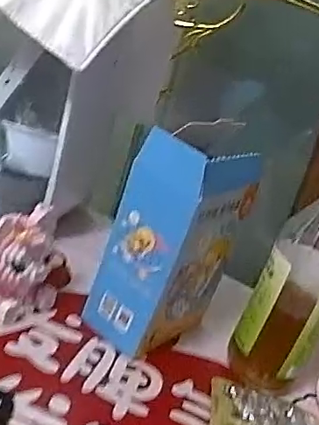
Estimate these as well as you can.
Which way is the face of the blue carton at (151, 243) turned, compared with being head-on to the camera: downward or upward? downward
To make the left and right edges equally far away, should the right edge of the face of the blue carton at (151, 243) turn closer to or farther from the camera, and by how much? turn it farther from the camera by 36°
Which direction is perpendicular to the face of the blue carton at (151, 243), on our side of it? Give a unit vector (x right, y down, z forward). x=-0.56, y=0.13, z=-0.82
